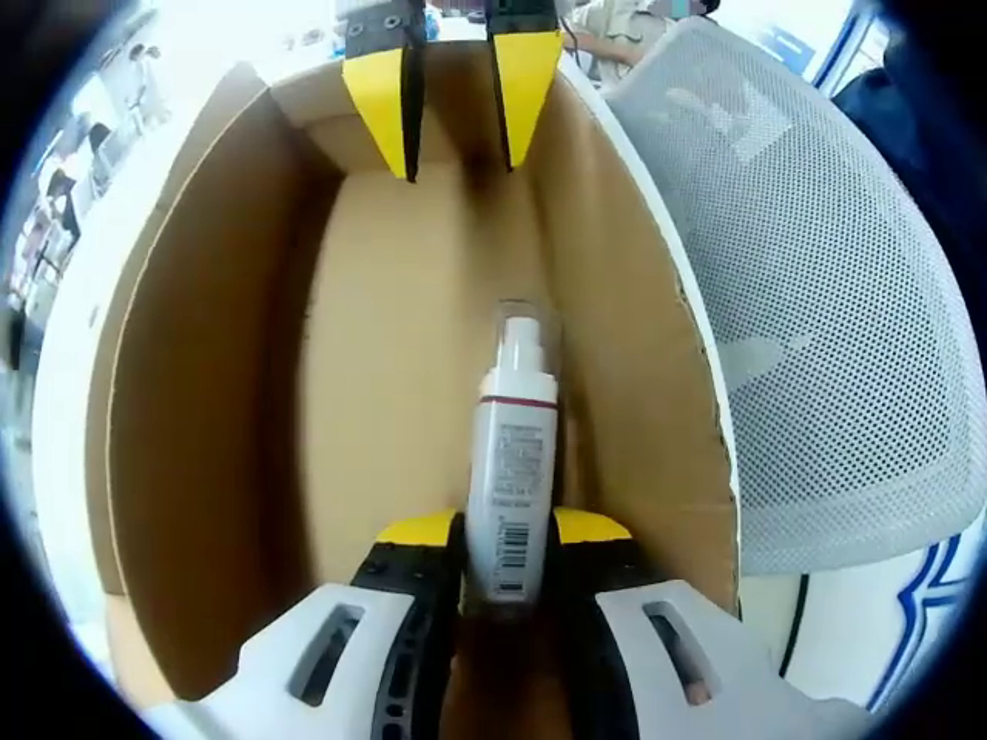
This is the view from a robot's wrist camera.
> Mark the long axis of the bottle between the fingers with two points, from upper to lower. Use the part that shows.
column 525, row 315 and column 498, row 608
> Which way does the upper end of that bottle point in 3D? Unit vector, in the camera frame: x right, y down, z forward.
(0.11, -0.90, 0.42)
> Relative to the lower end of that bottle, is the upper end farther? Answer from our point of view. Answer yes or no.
yes
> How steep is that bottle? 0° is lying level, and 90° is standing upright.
7 degrees
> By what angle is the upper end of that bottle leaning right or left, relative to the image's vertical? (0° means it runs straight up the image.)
5 degrees right
